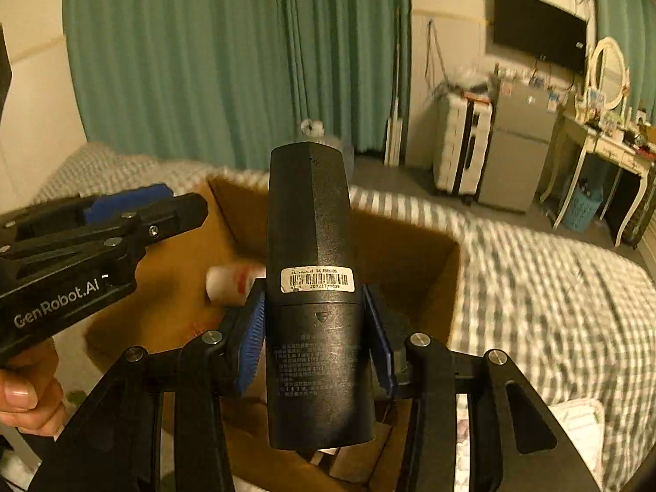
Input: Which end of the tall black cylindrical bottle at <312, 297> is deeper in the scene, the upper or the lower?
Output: Upper
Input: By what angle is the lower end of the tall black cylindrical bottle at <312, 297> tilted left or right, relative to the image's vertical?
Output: Right by 4°
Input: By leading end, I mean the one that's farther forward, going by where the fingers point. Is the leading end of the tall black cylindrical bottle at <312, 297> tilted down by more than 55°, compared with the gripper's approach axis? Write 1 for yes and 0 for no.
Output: 0
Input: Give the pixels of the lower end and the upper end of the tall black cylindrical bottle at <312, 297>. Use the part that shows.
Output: <325, 448> and <302, 142>
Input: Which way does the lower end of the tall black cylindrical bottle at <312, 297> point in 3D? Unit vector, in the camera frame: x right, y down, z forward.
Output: x=0.10, y=0.89, z=-0.44
